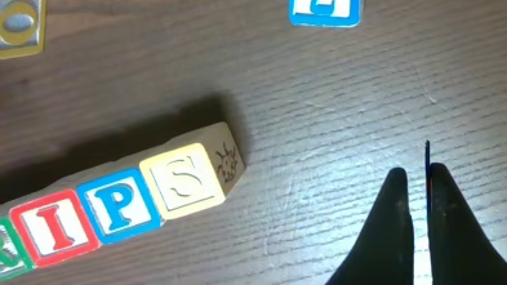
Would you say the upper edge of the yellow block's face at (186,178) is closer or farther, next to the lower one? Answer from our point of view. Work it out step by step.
Normal (right, down, forward): x=-0.26, y=0.34, z=-0.90
Result: closer

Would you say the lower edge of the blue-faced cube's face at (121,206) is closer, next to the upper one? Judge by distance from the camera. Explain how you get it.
Normal (right, down, forward): x=-0.28, y=0.33, z=-0.90
Result: no

